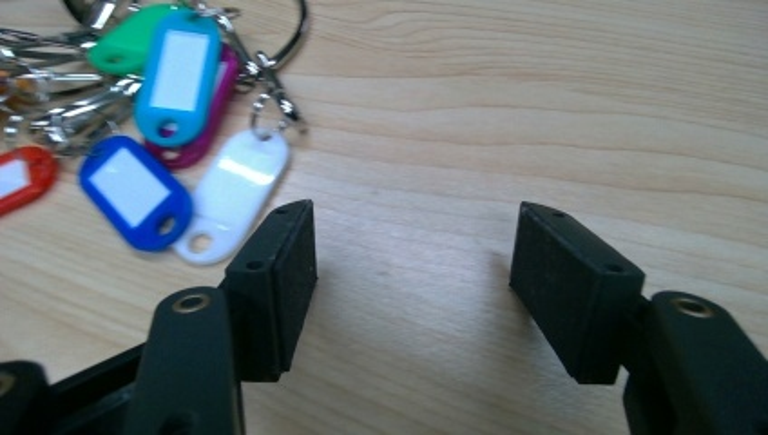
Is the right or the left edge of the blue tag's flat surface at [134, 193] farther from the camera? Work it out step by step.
Normal (right, down, forward): [-0.09, -0.41, -0.91]
Result: left

